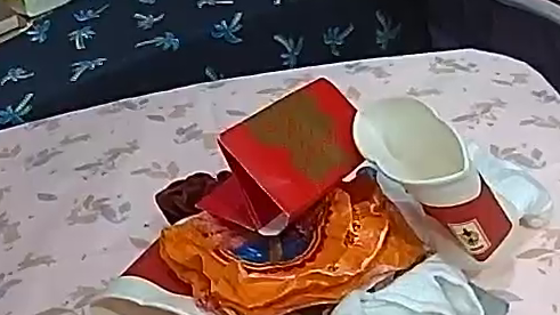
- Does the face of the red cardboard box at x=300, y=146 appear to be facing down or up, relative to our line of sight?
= up
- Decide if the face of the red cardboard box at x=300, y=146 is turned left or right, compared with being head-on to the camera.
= right
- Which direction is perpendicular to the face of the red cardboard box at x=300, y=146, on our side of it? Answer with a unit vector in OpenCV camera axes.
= (0.40, -0.57, -0.72)
